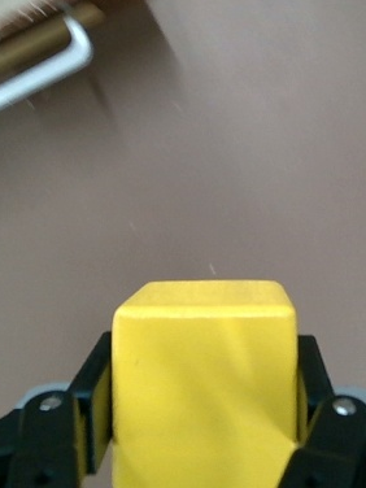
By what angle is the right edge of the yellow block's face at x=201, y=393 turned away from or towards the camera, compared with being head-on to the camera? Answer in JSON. {"direction": "towards", "degrees": 4}
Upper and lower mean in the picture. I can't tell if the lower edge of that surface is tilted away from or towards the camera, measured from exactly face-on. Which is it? Away
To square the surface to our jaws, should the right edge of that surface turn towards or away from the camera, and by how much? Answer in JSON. {"turn": "towards", "degrees": 1}
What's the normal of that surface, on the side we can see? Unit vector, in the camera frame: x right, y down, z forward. (-0.10, 0.07, -0.99)
